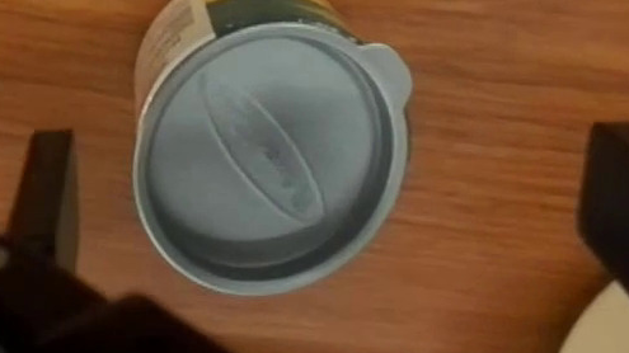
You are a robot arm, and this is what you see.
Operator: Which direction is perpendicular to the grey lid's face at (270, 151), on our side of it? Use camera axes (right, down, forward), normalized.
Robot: (0.21, 0.42, -0.89)
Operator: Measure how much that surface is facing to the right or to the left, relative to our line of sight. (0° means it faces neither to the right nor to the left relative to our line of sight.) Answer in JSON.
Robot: {"direction": "right", "degrees": 10}
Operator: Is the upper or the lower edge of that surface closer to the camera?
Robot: upper
